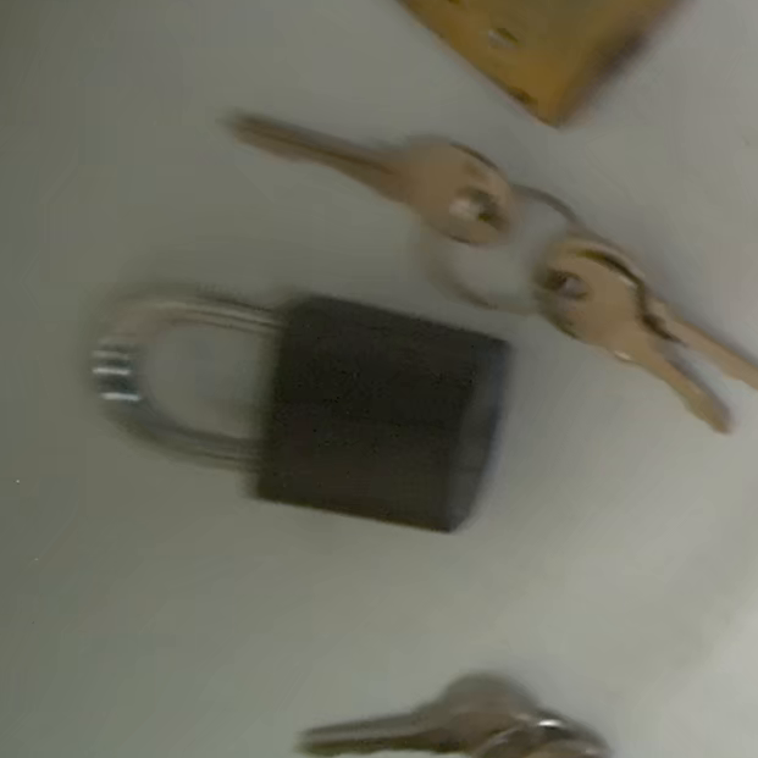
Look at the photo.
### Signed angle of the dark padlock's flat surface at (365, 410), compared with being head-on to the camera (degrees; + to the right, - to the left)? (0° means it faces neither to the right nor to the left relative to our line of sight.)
-29

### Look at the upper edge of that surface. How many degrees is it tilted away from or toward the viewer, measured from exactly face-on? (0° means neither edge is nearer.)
19 degrees toward

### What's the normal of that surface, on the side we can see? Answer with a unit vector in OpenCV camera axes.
x=-0.46, y=0.27, z=-0.85

